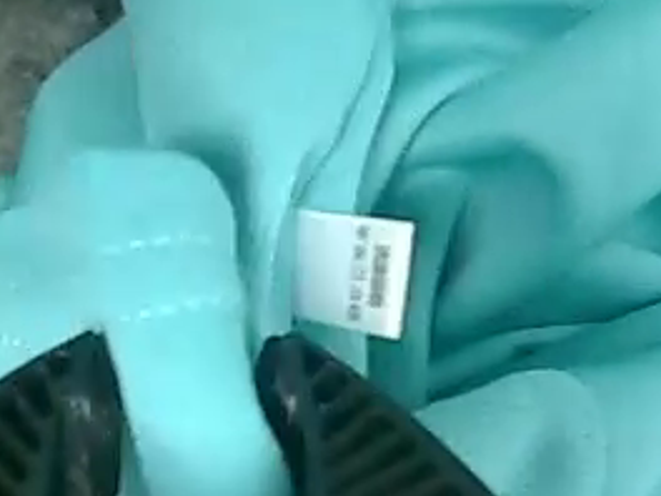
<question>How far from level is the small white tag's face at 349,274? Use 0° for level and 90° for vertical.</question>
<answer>2°</answer>
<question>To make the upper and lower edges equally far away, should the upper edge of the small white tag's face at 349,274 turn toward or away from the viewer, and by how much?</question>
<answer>turn it away from the viewer by 21°</answer>
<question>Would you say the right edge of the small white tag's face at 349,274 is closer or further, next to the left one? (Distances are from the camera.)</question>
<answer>further</answer>
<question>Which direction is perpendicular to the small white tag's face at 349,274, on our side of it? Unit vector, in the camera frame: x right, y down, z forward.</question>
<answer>[0.16, 0.33, -0.93]</answer>
